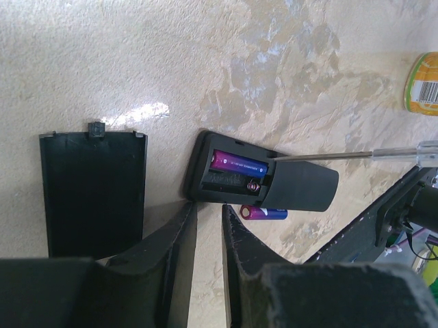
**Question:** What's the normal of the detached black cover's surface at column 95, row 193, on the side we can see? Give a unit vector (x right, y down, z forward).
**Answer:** (0.63, 0.30, -0.72)

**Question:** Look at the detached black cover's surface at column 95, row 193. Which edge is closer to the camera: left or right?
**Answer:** left

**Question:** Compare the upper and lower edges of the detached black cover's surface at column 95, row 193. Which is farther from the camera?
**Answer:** lower

